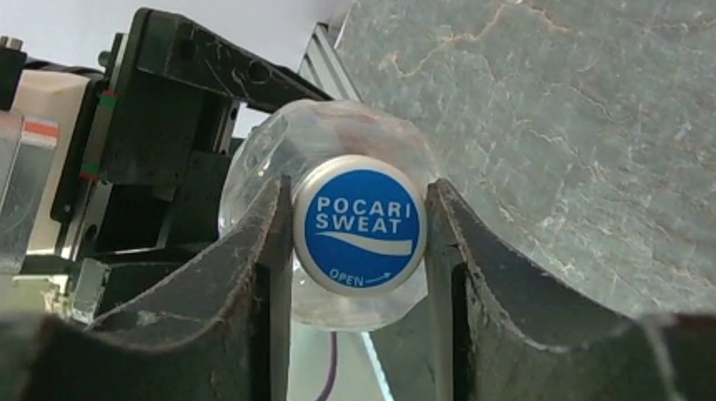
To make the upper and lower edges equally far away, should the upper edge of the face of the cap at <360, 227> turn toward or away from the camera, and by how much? turn it 3° away from the camera
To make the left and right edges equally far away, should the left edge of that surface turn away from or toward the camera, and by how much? turn it 7° away from the camera
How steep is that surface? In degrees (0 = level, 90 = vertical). 71°
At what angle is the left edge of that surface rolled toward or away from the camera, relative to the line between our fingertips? 7° toward
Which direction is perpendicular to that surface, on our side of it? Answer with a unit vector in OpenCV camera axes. x=0.11, y=0.01, z=-0.99
